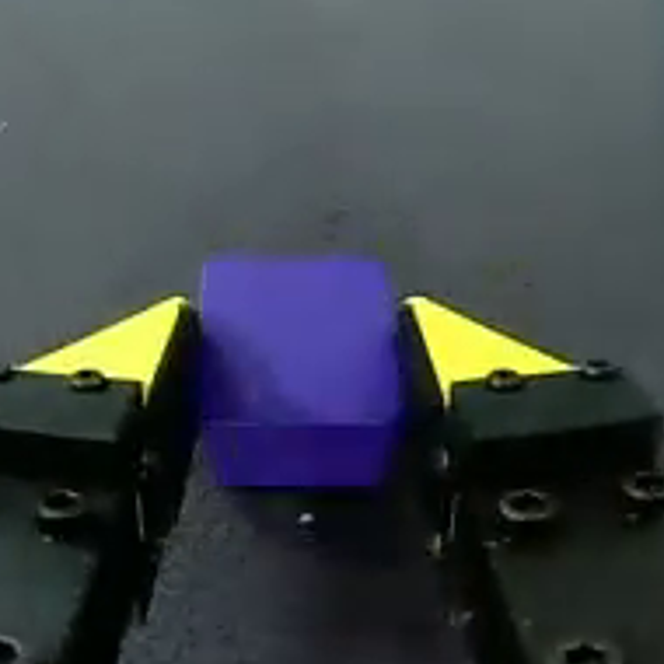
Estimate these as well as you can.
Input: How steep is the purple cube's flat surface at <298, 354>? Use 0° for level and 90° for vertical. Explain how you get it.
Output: Normal (right, down, forward): [0.06, -0.43, -0.90]
Up: [0.06, -0.48, -0.87]
Result: 3 degrees
